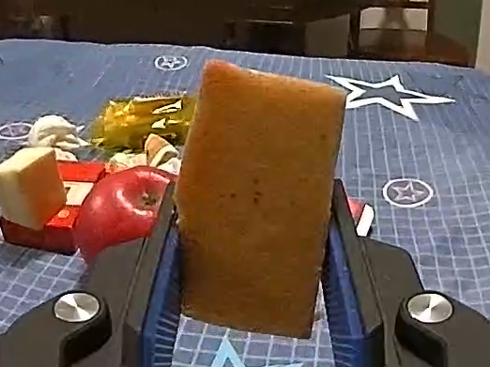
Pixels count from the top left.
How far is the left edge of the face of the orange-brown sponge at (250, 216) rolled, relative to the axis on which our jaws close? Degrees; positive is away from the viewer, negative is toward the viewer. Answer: -2
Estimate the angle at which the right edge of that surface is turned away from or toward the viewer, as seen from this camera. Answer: away by 2 deg
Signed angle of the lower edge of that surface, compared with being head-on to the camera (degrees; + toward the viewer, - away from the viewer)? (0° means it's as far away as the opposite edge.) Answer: 1
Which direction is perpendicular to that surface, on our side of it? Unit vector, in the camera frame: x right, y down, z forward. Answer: x=0.03, y=-0.07, z=-1.00
